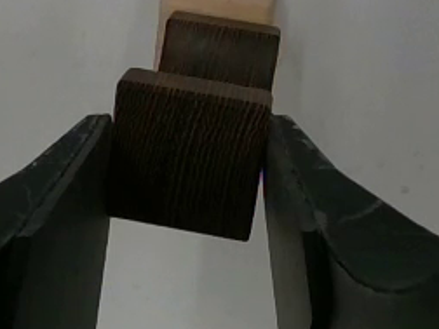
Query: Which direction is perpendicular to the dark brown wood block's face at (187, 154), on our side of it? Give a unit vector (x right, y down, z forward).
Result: (-0.16, 0.34, -0.93)
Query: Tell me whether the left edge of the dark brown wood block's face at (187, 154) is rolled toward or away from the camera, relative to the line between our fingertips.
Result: away
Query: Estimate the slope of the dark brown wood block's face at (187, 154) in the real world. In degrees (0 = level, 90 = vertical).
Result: 8°
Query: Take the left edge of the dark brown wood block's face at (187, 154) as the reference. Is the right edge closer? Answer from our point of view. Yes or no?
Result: yes
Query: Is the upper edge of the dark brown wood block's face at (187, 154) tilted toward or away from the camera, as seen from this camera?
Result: toward
